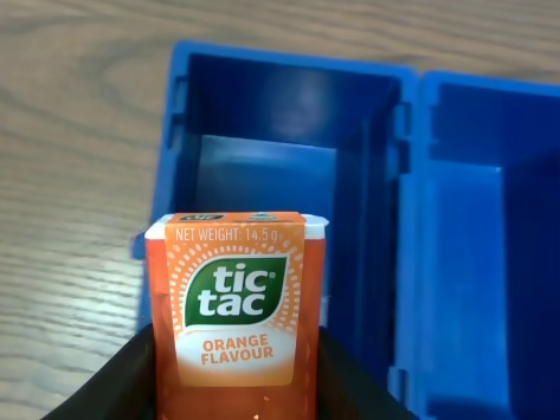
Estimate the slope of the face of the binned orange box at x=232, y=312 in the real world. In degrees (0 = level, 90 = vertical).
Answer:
19 deg
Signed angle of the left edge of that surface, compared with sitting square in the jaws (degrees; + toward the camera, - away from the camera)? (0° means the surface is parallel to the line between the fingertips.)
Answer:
3
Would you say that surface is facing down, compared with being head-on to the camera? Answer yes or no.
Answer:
Yes
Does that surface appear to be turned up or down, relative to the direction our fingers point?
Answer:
Up
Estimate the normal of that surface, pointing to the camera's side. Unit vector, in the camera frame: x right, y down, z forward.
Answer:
(0.12, 0.13, -0.98)
